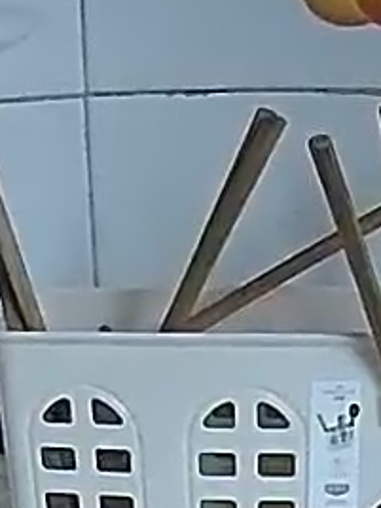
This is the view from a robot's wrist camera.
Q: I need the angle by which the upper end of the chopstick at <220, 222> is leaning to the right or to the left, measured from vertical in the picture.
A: right by 25 degrees
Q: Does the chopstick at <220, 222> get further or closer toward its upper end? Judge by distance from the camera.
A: closer
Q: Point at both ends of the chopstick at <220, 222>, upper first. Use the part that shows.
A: <274, 110> and <168, 334>
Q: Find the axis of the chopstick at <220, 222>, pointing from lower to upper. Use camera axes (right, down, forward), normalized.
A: x=0.36, y=-0.81, z=-0.45
